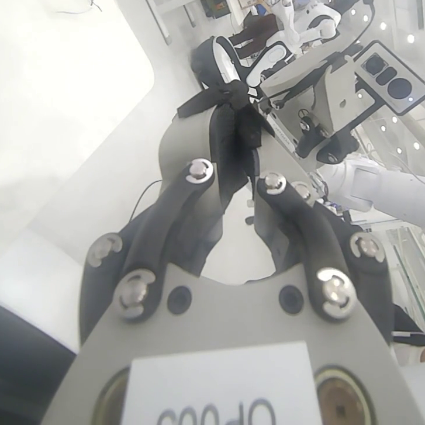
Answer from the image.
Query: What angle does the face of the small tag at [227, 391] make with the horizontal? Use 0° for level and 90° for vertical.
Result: 70 degrees
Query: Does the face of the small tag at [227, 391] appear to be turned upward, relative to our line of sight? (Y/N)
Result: Y
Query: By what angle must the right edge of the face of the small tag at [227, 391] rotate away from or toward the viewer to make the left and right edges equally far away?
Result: Turn it 3 degrees away from the viewer
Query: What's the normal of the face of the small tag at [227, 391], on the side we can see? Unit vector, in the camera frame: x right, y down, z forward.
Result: x=-0.09, y=-0.59, z=-0.80
